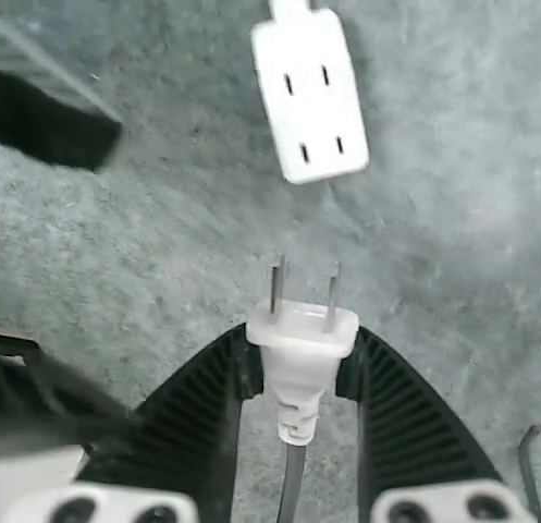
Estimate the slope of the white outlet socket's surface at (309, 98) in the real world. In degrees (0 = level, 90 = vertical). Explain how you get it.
Normal (right, down, forward): (-0.10, 0.31, -0.94)
Up: (-0.08, 0.40, -0.91)
Result: 6 degrees
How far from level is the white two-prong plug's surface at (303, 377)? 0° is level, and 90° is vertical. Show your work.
Normal (right, down, forward): (-0.12, 0.41, -0.91)
Up: (-0.08, 0.40, -0.91)
Result: 3 degrees
